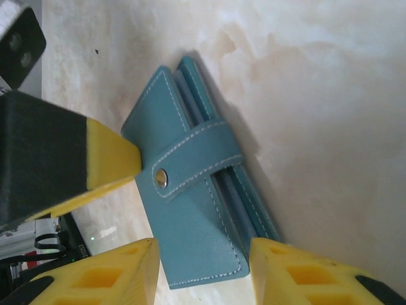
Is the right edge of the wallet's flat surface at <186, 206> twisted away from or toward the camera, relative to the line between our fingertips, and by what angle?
47 deg toward the camera
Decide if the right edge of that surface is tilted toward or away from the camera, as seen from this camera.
Toward the camera
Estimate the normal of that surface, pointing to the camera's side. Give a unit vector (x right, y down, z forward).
(-0.73, 0.11, -0.67)
